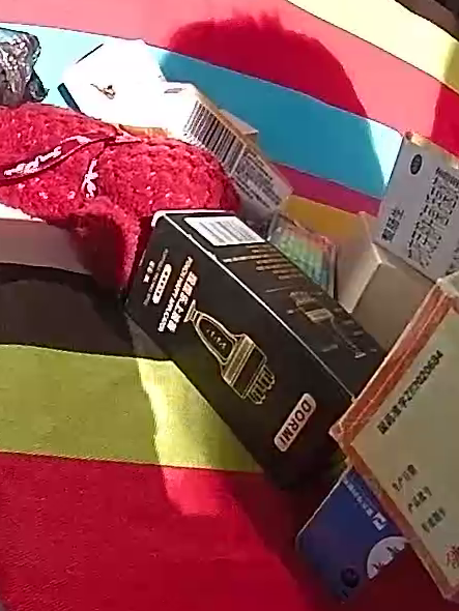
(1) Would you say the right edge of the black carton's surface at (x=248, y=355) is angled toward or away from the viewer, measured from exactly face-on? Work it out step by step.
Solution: Normal (right, down, forward): [-0.62, 0.15, -0.77]
Result: toward
